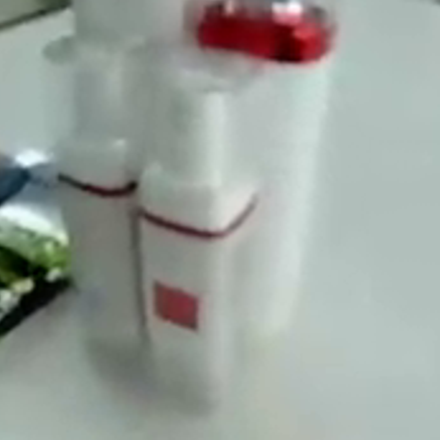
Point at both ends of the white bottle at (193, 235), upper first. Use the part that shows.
(196, 67) and (194, 403)

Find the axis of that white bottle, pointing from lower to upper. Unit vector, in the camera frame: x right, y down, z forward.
(0.03, -0.87, -0.48)

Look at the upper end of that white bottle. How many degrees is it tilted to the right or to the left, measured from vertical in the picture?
0 degrees.

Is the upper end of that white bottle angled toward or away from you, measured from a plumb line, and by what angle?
6 degrees away.

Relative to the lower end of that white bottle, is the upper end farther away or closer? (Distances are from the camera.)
Closer.

